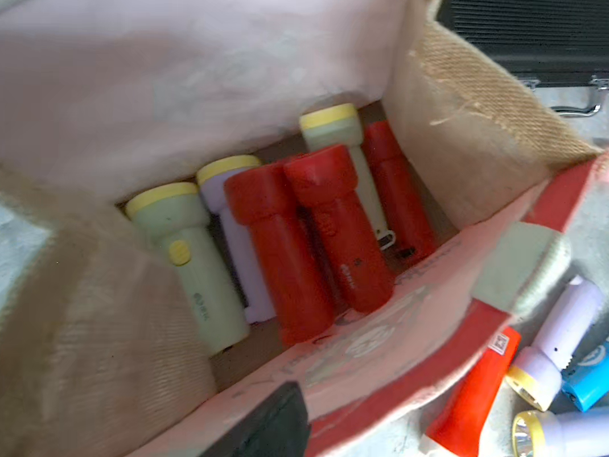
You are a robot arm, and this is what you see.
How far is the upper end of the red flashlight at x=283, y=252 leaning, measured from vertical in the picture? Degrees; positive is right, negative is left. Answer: -20
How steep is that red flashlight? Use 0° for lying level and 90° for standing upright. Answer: 12 degrees.
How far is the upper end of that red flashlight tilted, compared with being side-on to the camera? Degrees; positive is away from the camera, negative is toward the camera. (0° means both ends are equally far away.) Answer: -4
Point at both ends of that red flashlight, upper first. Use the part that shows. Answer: x=252, y=168 and x=313, y=336
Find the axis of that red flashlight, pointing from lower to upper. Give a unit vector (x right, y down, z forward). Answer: (-0.34, -0.94, -0.03)
